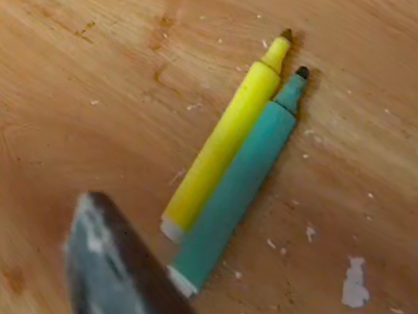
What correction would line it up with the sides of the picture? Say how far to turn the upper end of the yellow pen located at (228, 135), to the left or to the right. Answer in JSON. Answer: {"turn": "left", "degrees": 31}
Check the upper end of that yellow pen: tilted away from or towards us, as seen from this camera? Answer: Away.
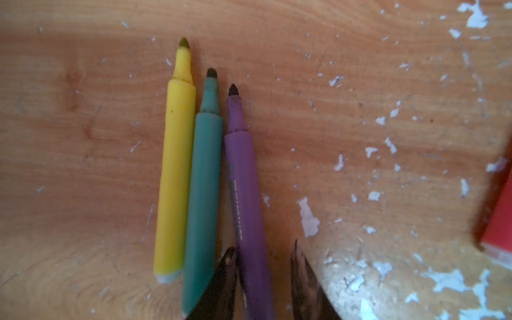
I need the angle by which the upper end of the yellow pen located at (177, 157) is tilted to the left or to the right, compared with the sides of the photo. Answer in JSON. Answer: {"direction": "right", "degrees": 4}
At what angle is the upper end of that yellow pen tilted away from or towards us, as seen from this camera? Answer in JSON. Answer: {"direction": "away", "degrees": 4}
